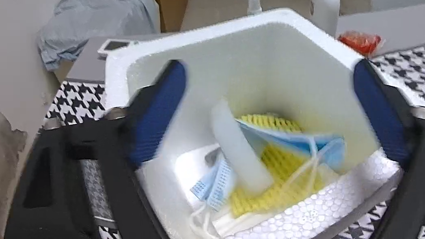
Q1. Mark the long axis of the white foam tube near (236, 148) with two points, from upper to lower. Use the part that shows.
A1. (215, 102) and (260, 193)

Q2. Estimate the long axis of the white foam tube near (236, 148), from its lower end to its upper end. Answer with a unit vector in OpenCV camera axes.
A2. (-0.30, -0.80, 0.51)

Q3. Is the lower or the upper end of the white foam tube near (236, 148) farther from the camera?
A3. Upper.

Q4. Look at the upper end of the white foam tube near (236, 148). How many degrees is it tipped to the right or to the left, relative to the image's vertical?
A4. Left by 26 deg.

